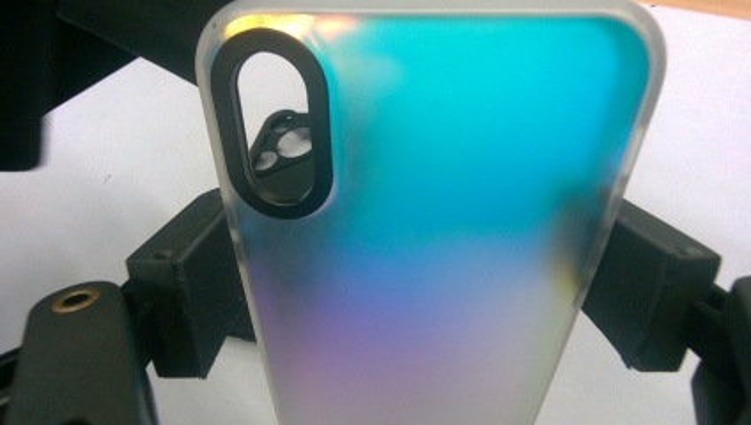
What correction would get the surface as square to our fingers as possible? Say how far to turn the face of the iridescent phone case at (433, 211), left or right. Turn it right by 1°
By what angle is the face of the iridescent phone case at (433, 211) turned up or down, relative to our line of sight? Down by 30°
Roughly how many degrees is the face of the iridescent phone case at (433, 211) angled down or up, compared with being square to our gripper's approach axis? Down by 13°
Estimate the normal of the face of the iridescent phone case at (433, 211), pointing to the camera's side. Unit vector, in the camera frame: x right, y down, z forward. (-0.01, 0.50, -0.87)
